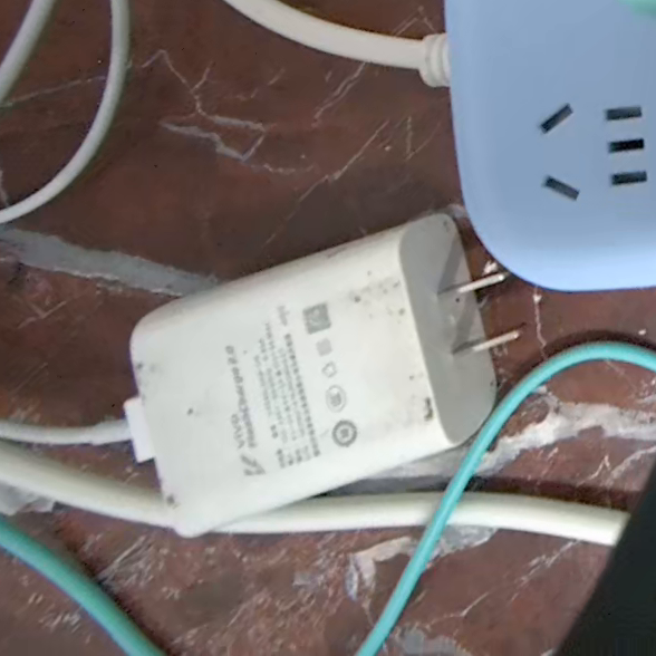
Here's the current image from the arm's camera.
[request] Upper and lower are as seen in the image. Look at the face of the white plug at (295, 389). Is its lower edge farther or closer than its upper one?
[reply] farther
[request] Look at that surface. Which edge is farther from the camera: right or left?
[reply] left
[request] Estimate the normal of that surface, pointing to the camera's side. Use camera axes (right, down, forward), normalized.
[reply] [-0.53, 0.27, -0.81]
